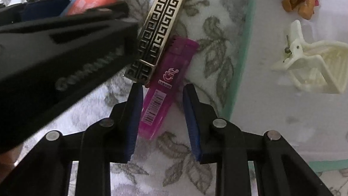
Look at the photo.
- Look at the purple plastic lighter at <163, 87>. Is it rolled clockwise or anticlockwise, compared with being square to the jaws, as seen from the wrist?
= Clockwise.
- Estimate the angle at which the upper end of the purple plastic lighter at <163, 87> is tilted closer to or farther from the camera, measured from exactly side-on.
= 7° closer to the camera.
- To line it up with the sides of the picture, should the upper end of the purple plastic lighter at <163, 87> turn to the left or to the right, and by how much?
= Turn it 21° to the left.
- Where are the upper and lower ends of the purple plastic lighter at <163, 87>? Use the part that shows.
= <182, 36> and <143, 137>
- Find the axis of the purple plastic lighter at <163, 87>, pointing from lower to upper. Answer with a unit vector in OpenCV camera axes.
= x=0.36, y=-0.92, z=-0.14
